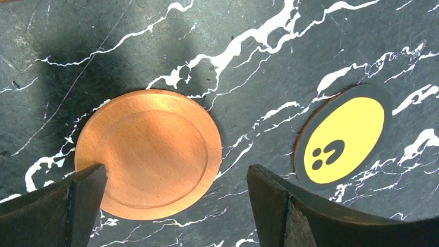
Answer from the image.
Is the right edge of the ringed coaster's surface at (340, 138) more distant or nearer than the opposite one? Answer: More distant
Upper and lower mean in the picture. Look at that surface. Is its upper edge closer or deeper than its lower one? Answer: Closer
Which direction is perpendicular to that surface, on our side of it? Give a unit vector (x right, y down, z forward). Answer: x=0.35, y=0.38, z=-0.85
